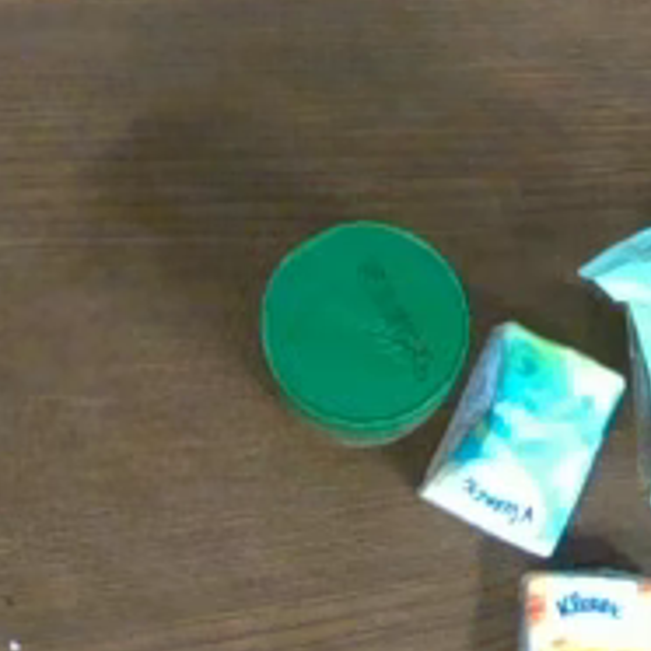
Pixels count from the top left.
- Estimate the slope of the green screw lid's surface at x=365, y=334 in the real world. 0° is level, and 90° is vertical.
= 1 degree.
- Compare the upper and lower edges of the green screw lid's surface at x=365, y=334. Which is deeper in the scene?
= Upper.
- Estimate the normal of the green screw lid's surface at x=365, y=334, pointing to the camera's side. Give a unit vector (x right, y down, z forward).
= x=-0.02, y=-0.17, z=-0.98
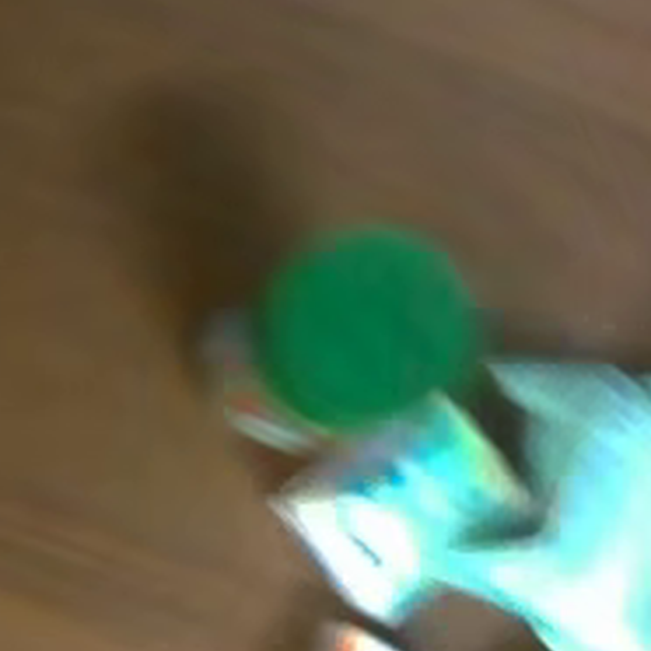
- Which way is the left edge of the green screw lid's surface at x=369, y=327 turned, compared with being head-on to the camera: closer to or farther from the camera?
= Closer.
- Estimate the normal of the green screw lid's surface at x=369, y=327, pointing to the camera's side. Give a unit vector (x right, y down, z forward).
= x=0.38, y=-0.19, z=-0.91
